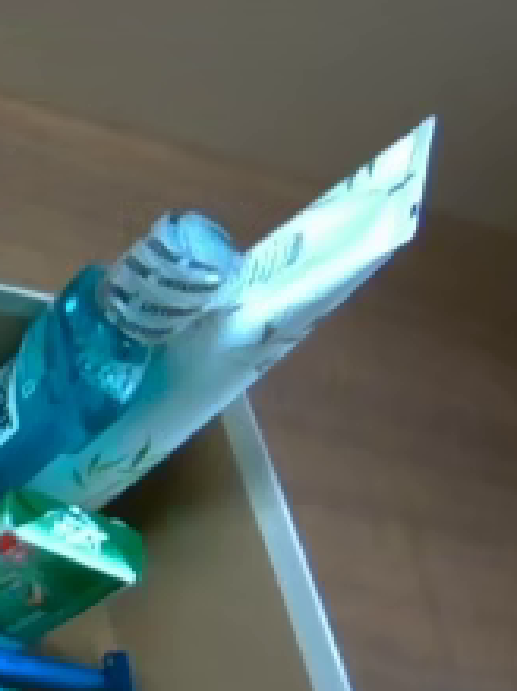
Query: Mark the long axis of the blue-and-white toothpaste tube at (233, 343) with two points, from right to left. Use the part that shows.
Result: (449, 129) and (60, 514)
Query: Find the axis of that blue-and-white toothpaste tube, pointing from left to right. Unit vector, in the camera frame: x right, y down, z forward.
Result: [0.66, -0.74, -0.15]
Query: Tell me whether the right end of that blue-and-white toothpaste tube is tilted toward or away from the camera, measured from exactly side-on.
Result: Toward.
